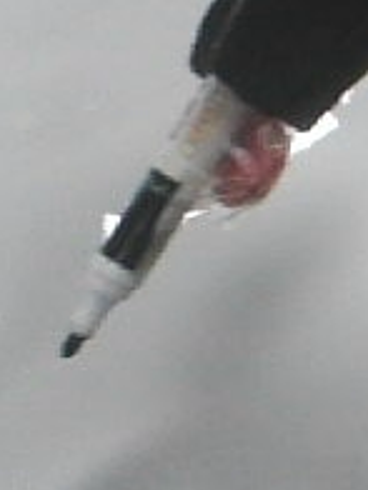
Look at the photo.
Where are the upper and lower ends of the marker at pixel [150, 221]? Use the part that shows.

[234, 91] and [62, 355]

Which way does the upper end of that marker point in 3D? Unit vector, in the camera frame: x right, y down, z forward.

(0.52, -0.83, -0.20)

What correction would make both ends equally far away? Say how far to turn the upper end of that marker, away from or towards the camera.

Turn it away from the camera by 12°.

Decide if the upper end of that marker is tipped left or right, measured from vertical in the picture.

Right.

